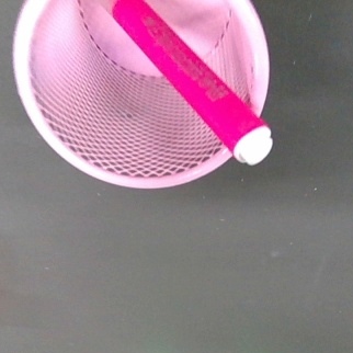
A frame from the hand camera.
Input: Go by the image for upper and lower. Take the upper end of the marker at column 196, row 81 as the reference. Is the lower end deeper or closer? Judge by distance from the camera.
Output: Closer
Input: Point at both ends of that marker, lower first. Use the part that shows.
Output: column 267, row 155 and column 117, row 0
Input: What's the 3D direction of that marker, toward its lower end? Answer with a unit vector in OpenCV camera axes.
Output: (0.50, 0.63, -0.59)
